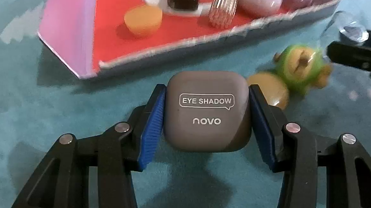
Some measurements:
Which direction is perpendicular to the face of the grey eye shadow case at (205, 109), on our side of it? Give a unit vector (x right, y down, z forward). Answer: [-0.05, -0.30, -0.95]
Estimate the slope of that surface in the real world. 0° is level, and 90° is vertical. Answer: 4°.
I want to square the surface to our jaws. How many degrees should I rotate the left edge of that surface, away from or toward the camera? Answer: Turn it 2° away from the camera.
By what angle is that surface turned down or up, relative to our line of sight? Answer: 16° up.
